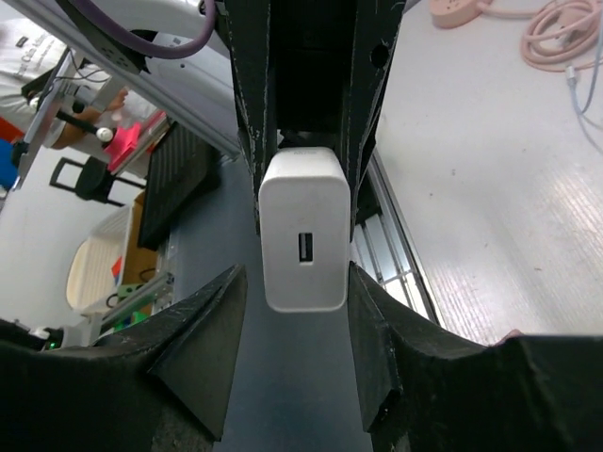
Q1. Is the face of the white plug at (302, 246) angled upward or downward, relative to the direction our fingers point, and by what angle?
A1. 26° up

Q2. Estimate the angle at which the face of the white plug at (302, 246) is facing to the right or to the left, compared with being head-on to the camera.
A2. 1° right

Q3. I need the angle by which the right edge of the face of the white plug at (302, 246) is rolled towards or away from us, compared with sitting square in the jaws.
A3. 3° away

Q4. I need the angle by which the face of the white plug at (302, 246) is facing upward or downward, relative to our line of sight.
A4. 27° down

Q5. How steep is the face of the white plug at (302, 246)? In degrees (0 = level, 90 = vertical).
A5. 65°

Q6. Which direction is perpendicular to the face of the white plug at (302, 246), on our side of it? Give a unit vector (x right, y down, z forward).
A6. x=0.02, y=0.41, z=-0.91

